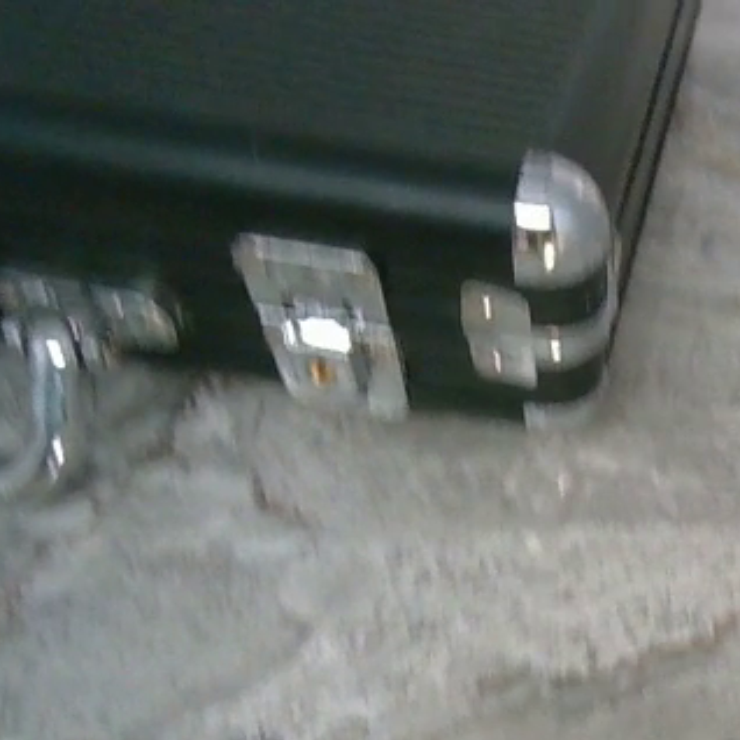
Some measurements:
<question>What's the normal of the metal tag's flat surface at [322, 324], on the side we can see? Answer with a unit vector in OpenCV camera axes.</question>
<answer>[-0.34, 0.67, -0.66]</answer>
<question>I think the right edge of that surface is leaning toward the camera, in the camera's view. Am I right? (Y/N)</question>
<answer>Y</answer>
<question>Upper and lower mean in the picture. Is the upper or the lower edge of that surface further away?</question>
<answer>the lower edge</answer>
